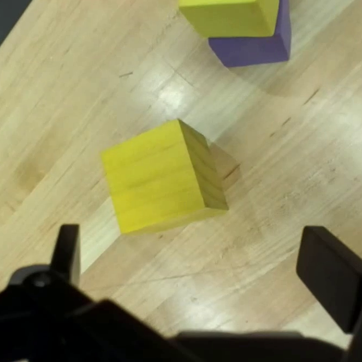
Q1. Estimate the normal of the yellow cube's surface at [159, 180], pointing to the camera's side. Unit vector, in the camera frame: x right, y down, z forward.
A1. x=-0.33, y=-0.11, z=-0.94

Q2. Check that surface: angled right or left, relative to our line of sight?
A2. left

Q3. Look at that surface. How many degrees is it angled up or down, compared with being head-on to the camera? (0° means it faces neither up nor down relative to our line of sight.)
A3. up by 7 degrees

